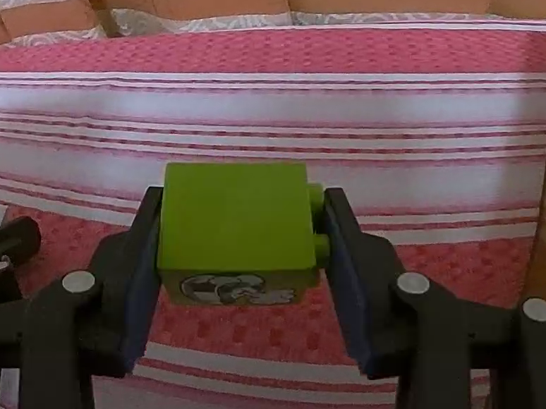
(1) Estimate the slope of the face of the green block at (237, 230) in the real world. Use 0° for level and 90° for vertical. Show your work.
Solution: Normal (right, down, forward): [0.06, -0.41, -0.91]
Up: [-0.08, -0.60, -0.80]
Result: 15°
